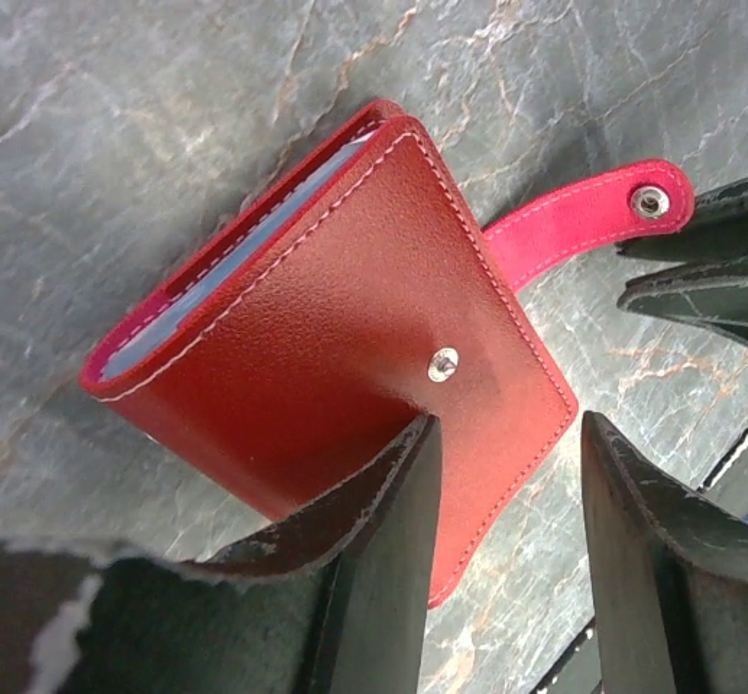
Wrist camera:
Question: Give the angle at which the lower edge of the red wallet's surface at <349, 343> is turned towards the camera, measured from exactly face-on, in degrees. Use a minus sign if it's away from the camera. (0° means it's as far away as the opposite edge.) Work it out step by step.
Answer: Normal (right, down, forward): [0.54, 0.32, -0.78]
Result: -21

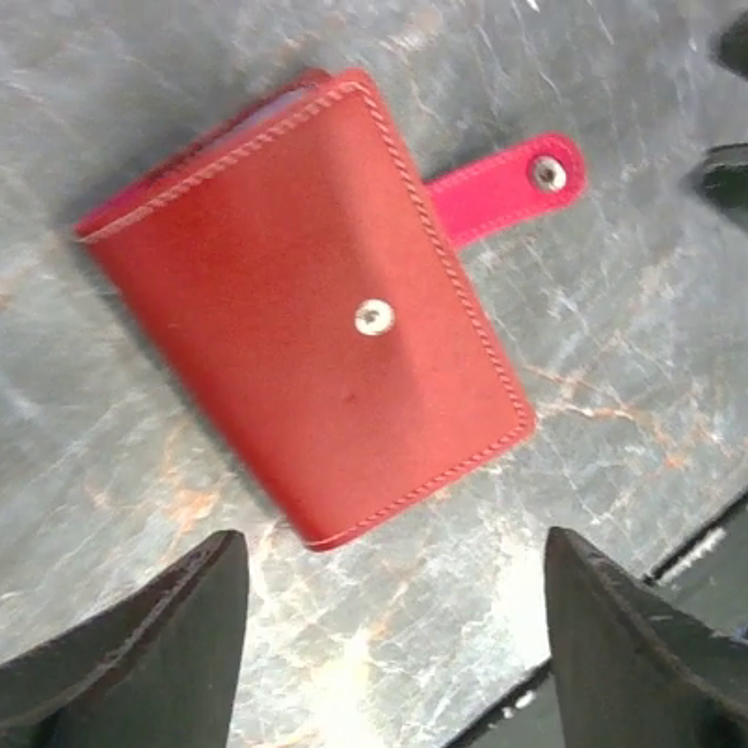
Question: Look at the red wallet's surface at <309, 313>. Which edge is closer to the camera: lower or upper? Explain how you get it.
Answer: Normal (right, down, forward): [0.23, 0.35, -0.91]
Result: the upper edge

